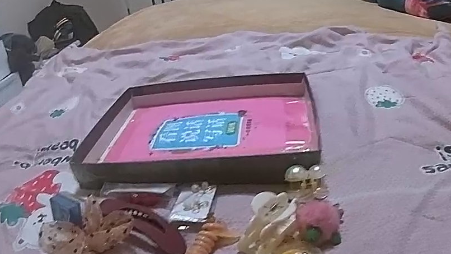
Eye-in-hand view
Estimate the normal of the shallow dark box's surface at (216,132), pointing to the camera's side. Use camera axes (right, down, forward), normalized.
x=-0.14, y=-0.86, z=-0.49
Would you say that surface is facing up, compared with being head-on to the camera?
yep
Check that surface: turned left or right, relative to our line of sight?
left
